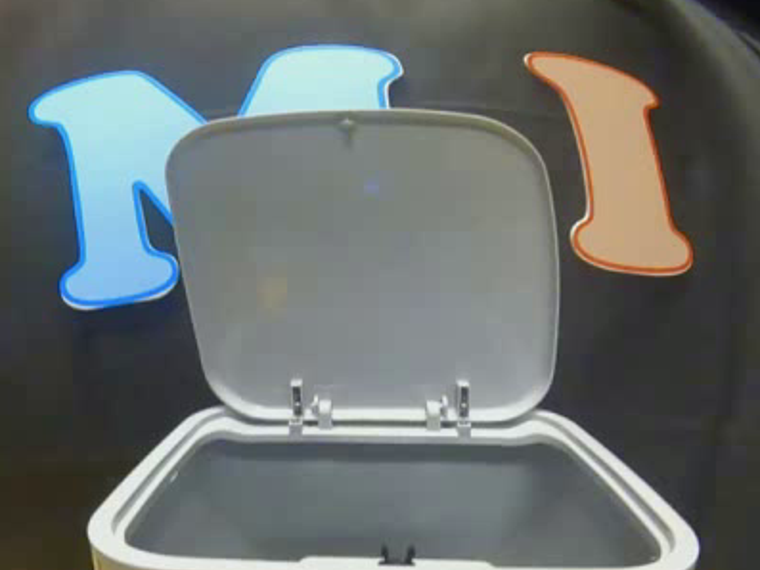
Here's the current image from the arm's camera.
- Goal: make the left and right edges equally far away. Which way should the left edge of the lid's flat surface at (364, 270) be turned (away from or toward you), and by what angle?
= 0°
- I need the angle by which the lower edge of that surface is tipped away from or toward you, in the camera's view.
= Away by 6°
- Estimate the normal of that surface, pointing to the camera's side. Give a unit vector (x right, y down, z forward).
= (0.03, 0.12, -0.99)
